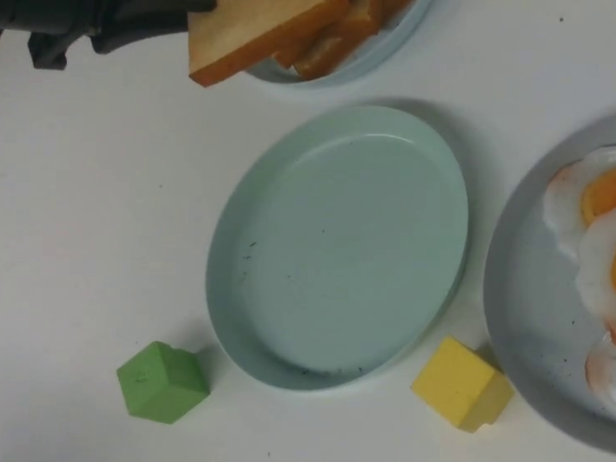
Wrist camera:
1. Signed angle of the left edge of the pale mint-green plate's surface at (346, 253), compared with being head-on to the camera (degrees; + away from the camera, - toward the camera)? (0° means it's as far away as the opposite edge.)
35
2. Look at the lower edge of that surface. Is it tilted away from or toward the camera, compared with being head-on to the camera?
toward the camera
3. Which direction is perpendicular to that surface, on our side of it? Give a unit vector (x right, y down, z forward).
(-0.57, -0.37, -0.73)
